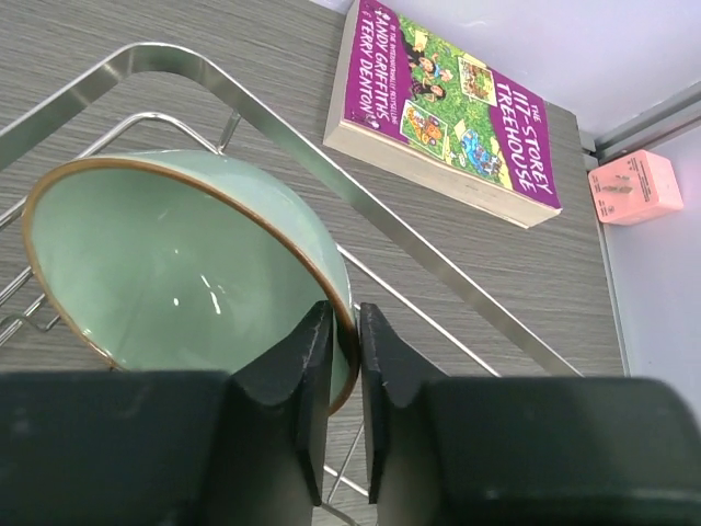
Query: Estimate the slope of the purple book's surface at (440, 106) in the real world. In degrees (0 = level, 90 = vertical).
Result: 3 degrees
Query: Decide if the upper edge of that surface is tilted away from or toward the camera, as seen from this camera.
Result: away
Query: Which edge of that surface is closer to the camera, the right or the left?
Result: left
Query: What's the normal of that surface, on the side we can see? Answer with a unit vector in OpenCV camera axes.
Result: (0.45, -0.32, -0.83)
